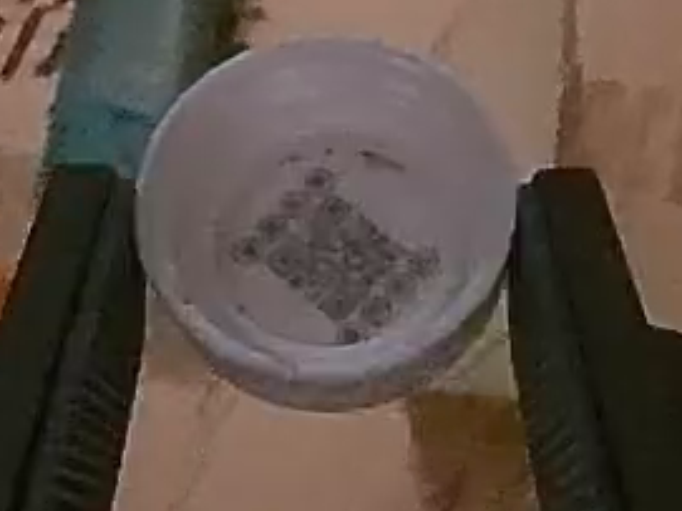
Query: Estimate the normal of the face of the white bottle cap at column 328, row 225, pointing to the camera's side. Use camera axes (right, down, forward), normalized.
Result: x=-0.06, y=-0.22, z=-0.97
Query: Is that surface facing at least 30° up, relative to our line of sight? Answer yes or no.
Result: no
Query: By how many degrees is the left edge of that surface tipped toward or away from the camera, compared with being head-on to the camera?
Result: away by 4°
